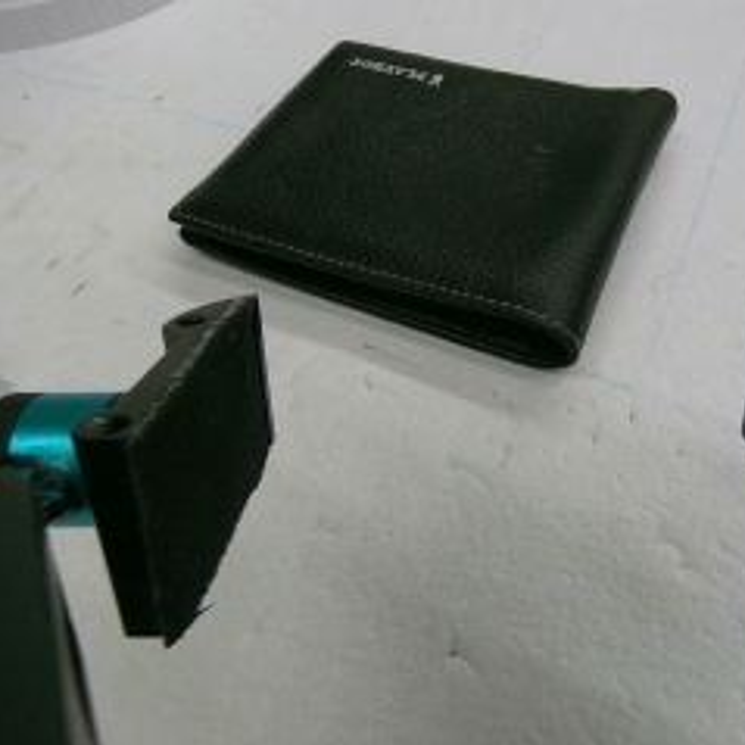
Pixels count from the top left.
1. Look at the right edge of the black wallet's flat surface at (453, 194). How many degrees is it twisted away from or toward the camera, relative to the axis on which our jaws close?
3° toward the camera
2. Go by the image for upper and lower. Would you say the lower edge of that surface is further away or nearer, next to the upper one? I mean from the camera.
nearer
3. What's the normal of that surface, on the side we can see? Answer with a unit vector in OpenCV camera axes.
x=-0.14, y=-0.59, z=-0.80
